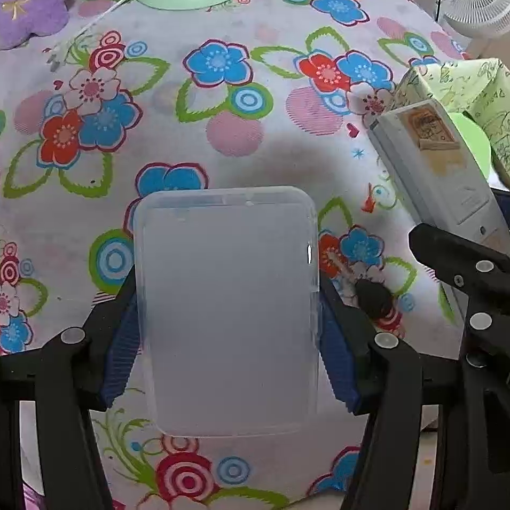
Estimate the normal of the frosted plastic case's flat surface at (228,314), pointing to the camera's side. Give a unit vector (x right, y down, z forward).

(0.09, 0.00, -1.00)

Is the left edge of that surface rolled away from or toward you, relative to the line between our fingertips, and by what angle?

0°.

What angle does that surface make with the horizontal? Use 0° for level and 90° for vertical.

13°.

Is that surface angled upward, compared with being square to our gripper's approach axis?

Yes.

